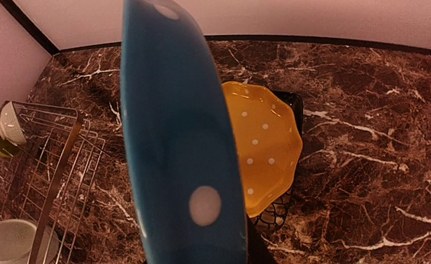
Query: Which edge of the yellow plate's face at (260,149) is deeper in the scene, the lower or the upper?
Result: upper
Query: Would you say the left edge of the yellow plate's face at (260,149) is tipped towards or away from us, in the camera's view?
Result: away
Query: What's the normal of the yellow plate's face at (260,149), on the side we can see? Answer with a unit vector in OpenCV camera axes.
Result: x=-0.33, y=-0.40, z=-0.85
